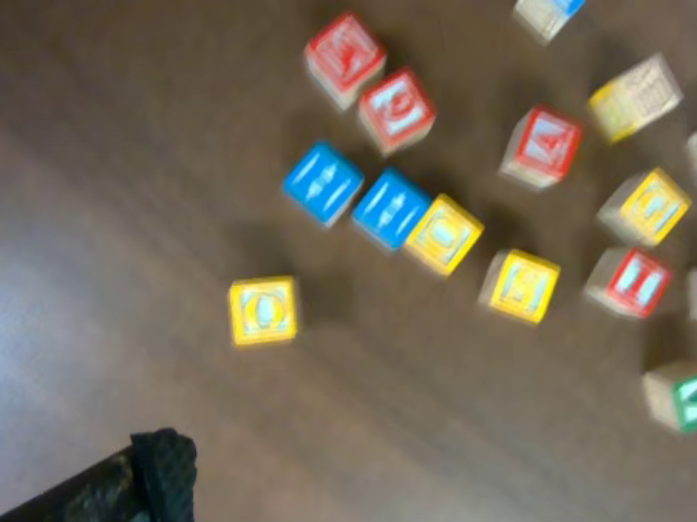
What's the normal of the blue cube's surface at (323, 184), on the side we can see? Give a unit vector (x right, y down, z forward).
[0.00, -0.10, -0.99]
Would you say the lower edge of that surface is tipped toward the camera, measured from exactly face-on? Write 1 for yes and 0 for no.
1
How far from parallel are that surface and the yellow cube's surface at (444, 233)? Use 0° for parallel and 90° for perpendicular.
7 degrees
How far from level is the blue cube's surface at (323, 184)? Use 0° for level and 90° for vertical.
5 degrees
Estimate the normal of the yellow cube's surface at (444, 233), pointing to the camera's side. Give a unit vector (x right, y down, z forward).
[-0.04, 0.01, -1.00]
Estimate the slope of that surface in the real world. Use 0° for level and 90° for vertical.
2 degrees
